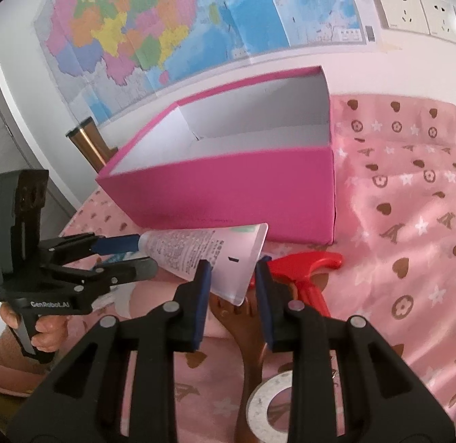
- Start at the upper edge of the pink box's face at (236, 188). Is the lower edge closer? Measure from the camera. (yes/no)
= no
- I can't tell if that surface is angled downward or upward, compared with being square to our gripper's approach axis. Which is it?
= downward
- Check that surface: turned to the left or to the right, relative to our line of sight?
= to the left
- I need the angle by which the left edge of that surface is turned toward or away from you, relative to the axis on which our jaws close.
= away from me by 19°
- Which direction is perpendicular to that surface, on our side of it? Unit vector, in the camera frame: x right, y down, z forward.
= x=-0.34, y=0.79, z=-0.51
